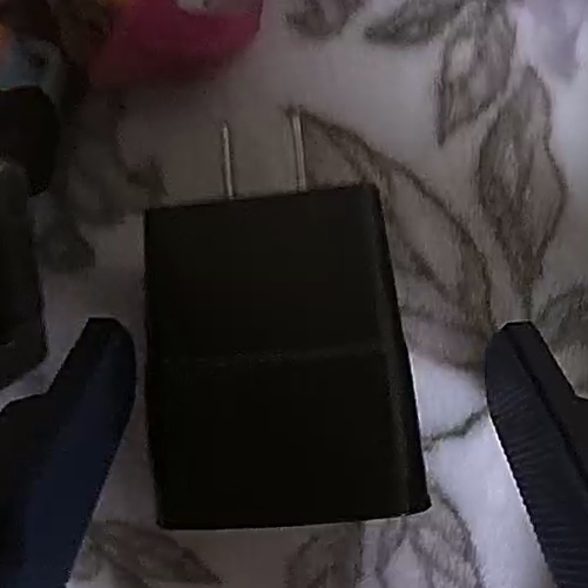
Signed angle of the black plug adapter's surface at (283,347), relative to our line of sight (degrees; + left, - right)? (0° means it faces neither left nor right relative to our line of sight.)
7

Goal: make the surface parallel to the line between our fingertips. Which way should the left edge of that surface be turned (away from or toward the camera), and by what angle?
Turn it 6° toward the camera

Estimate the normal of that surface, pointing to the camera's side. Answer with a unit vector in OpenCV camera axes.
[-0.11, -0.16, -0.98]

